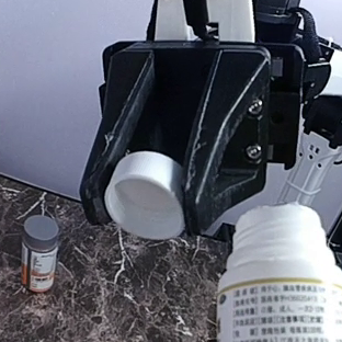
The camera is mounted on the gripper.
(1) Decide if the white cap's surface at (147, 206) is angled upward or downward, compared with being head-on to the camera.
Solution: Down.
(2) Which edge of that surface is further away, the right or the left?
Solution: Left.
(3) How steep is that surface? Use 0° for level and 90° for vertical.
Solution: 73 degrees.
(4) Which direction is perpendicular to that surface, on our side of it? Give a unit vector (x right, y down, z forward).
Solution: x=-0.28, y=0.61, z=-0.74
